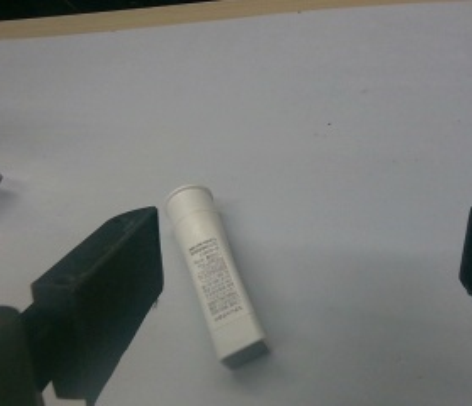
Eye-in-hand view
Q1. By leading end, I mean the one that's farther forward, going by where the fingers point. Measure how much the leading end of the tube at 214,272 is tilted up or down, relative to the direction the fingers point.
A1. 31 degrees up

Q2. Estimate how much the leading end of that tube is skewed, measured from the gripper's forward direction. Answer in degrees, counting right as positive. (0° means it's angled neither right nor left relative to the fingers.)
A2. -27

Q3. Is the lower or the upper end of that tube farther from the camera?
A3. The upper end

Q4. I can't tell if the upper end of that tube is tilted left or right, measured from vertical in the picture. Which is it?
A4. Left

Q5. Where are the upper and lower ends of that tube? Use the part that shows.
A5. 183,187 and 247,361

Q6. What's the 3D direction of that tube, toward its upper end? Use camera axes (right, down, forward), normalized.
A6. (-0.33, -0.70, 0.63)

